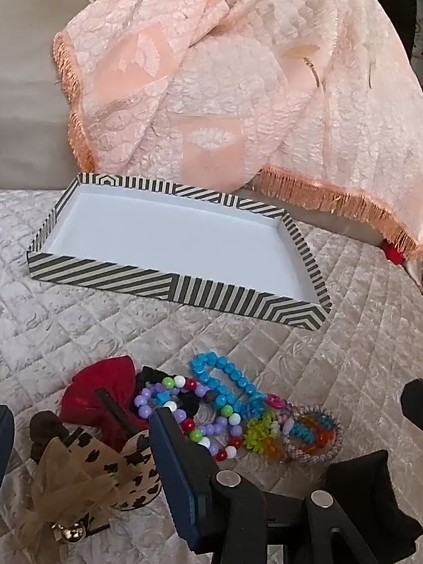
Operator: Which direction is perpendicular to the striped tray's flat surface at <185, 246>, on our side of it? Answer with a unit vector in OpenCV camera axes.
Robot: (0.26, -0.75, -0.60)
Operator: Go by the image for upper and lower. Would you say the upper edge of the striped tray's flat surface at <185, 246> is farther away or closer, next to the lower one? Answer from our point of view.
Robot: farther away
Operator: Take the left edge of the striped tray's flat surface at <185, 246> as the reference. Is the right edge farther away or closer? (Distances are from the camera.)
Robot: farther away
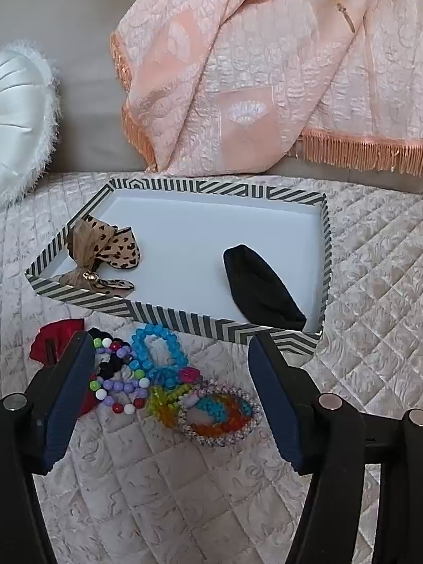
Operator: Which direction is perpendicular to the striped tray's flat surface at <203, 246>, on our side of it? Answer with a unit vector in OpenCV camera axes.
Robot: (-0.07, -0.68, -0.73)
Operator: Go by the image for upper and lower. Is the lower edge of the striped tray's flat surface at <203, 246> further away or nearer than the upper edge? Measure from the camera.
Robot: nearer
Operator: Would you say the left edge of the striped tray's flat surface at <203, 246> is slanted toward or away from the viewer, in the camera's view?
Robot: away
